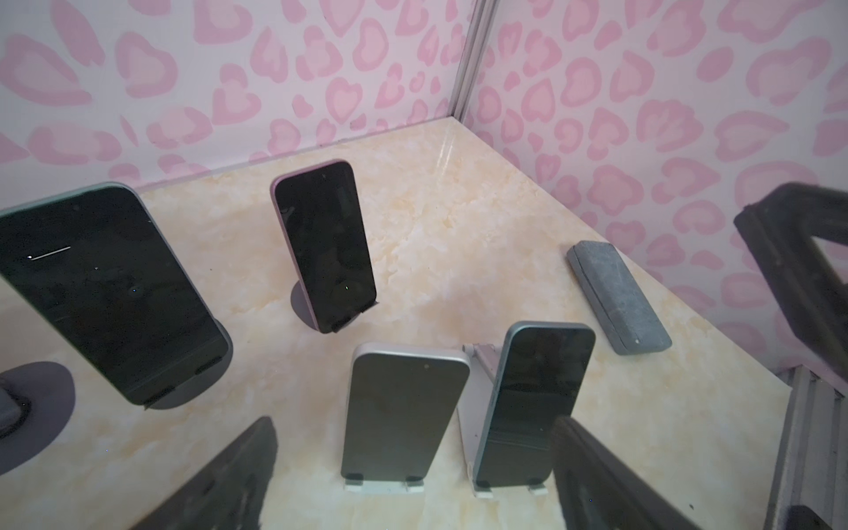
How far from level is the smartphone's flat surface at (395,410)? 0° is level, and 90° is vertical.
73 degrees
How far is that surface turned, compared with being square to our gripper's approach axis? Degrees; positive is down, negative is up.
8
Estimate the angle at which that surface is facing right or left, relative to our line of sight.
2 degrees right
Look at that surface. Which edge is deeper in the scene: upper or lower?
lower
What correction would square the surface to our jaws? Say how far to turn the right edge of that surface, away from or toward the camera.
turn it 2 degrees toward the camera
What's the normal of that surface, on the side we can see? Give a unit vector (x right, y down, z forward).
x=0.08, y=0.56, z=-0.82
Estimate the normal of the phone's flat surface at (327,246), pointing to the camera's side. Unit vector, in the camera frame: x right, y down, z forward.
x=0.71, y=0.32, z=-0.63
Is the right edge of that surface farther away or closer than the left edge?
farther away
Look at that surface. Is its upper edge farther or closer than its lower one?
closer
